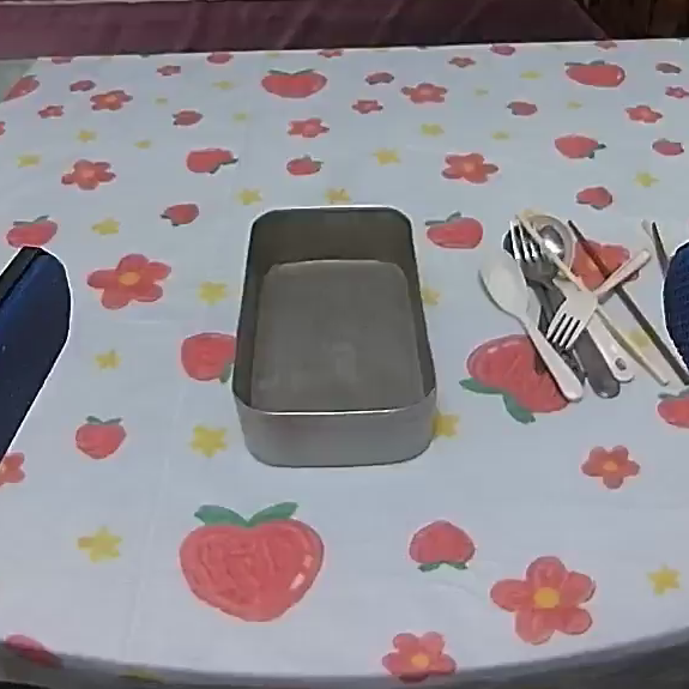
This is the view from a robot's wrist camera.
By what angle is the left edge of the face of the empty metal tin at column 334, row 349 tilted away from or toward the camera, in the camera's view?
Away by 3°.
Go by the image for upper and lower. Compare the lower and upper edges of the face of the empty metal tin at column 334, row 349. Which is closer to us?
Lower.
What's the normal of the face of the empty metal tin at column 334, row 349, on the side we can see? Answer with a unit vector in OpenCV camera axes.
(-0.03, -0.69, -0.72)
